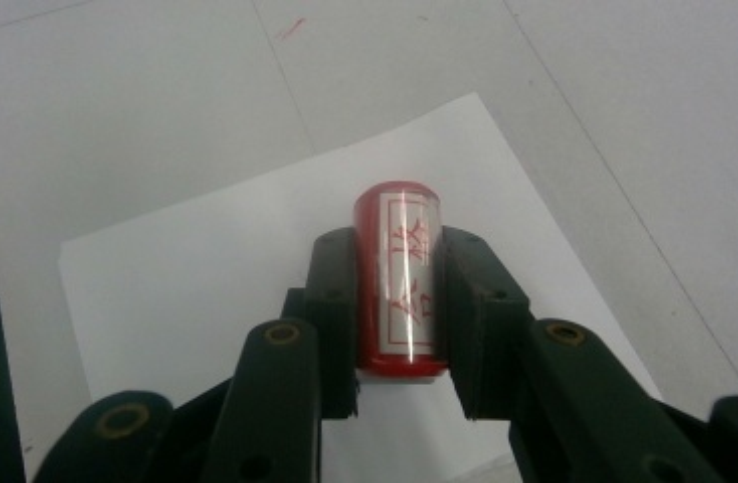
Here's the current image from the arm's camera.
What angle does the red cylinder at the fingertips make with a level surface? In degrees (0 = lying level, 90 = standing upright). 3 degrees
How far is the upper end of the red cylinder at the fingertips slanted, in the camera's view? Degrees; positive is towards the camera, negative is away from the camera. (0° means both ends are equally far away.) -17
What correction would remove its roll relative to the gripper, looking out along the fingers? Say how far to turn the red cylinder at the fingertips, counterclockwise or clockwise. turn it counterclockwise by 2 degrees
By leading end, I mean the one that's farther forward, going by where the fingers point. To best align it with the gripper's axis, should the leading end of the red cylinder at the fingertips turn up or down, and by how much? turn it down by 51 degrees
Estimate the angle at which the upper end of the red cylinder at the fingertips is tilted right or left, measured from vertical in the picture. 0 degrees
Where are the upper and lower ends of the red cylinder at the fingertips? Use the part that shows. 397,182 and 398,377
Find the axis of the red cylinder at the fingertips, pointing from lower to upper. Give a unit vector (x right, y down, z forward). [0.02, -0.94, 0.35]
